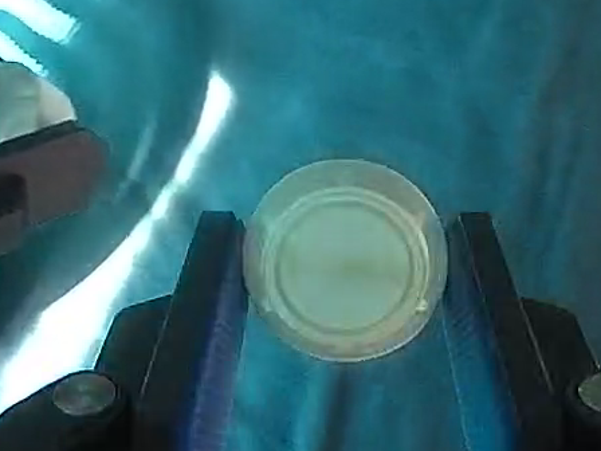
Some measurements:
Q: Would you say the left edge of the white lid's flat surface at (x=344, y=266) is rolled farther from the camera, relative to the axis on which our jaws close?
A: Yes
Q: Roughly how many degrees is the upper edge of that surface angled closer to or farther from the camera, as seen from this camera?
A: 0°
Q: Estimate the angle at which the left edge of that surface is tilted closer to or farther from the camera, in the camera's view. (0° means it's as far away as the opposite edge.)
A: Farther from the camera by 10°
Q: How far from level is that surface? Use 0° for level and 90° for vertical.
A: 16°
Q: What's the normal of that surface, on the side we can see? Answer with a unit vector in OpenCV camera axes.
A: [-0.23, -0.06, -0.97]
